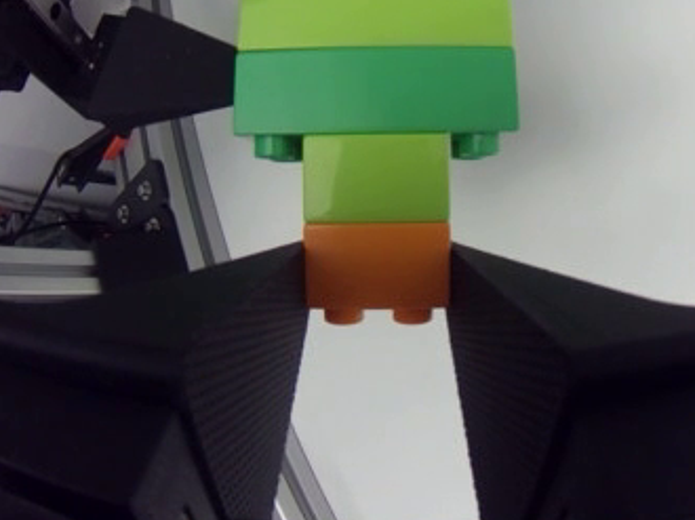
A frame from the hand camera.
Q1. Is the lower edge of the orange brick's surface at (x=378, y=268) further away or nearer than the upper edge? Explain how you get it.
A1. Normal (right, down, forward): x=-0.11, y=0.24, z=-0.97
Result: Further away.

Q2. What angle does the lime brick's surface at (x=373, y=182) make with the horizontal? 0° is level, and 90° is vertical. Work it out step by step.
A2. Normal (right, down, forward): x=-0.10, y=0.16, z=-0.98
Up: x=-0.61, y=0.07, z=-0.79
Result: 32 degrees.

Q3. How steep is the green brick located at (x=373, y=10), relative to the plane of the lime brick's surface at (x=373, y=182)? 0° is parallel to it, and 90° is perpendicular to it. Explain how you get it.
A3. Ends: left (x=237, y=19); right (x=510, y=7)
Axis, right to left (right, down, forward): x=-1.00, y=0.03, z=0.09
Other normal: x=-0.10, y=0.16, z=-0.98
Result: 1 degree.

